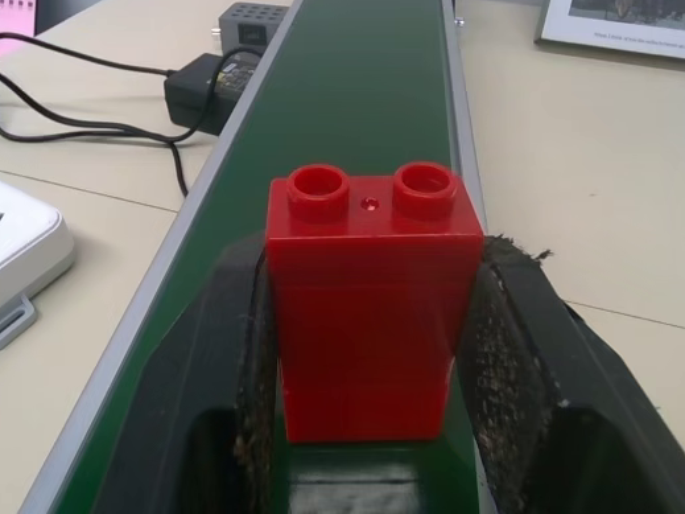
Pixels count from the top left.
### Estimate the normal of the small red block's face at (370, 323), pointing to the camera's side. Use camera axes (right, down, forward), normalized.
(0.03, 0.64, -0.76)

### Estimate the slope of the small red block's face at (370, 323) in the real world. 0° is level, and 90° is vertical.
85°

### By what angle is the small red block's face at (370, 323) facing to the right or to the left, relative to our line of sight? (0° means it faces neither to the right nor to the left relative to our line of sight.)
right by 6°

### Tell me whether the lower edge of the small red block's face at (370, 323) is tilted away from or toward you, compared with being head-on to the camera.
away

